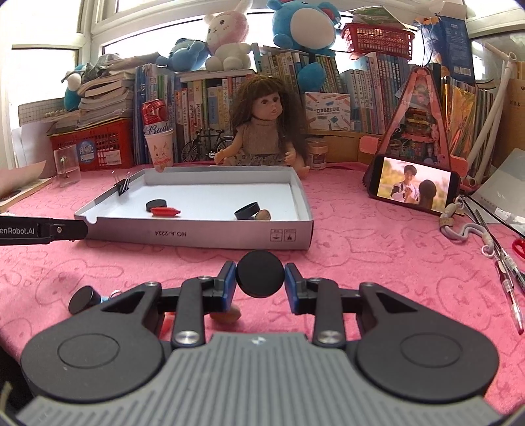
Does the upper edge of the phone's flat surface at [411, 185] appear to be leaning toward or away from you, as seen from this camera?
away

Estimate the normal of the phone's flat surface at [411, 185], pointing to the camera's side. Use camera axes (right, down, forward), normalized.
x=-0.54, y=-0.08, z=-0.84

